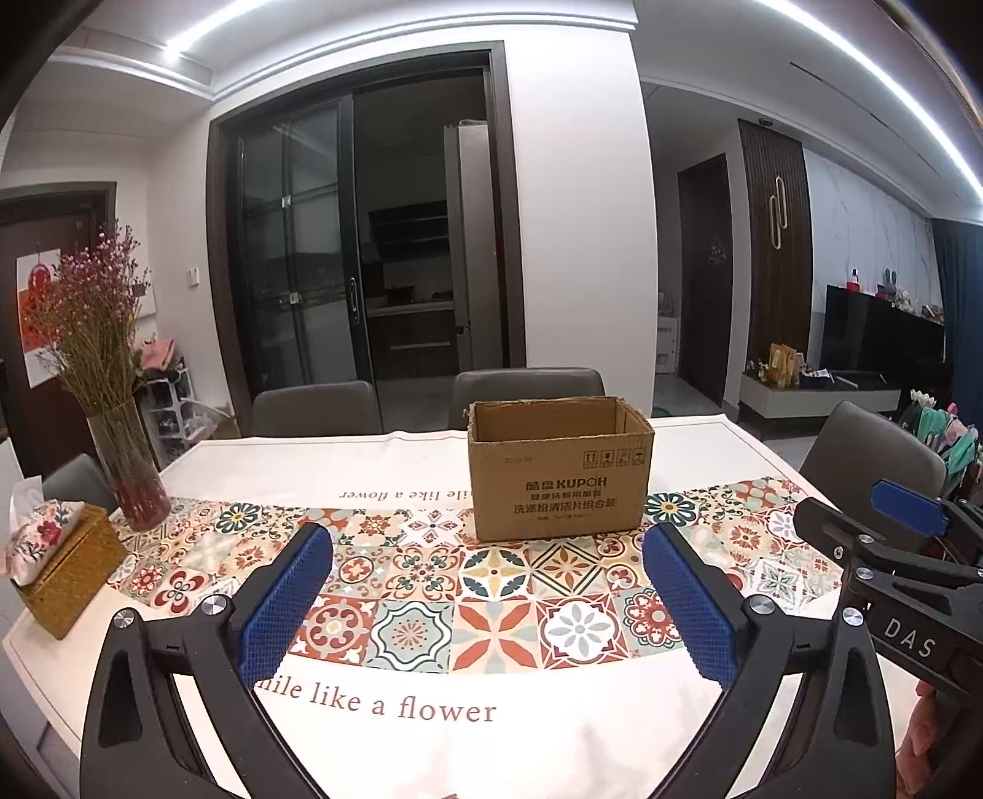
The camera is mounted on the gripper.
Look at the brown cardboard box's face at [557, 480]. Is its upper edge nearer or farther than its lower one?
nearer
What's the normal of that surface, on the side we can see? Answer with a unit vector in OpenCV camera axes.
x=0.00, y=0.33, z=-0.94
